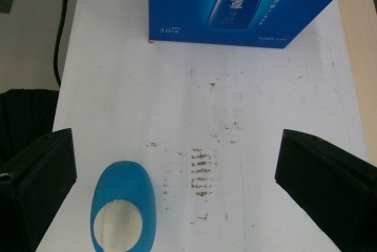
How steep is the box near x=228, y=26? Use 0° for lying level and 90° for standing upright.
4°
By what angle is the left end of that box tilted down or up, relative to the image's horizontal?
1° up
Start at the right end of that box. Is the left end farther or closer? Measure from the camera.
closer
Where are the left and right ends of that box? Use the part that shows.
x=149, y=25 and x=323, y=28
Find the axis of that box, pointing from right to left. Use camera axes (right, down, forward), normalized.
x=-1.00, y=-0.05, z=-0.07
